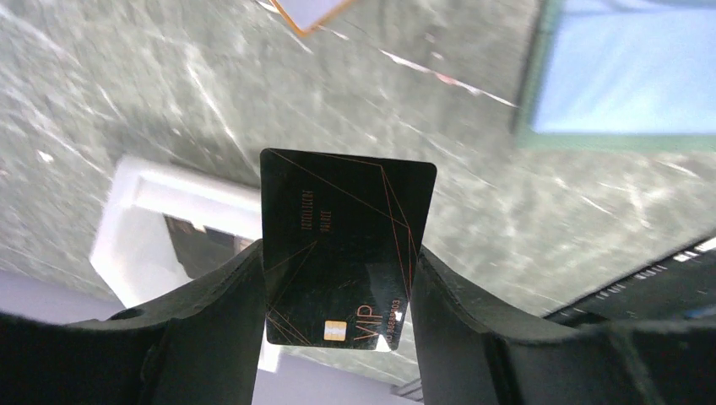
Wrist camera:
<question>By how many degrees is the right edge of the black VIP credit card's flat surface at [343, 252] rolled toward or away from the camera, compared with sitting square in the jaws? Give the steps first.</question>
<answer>Normal (right, down, forward): x=-0.02, y=0.46, z=-0.89
Line between the fingertips: x=1.00, y=0.01, z=0.00
Result: 1 deg toward the camera.</answer>
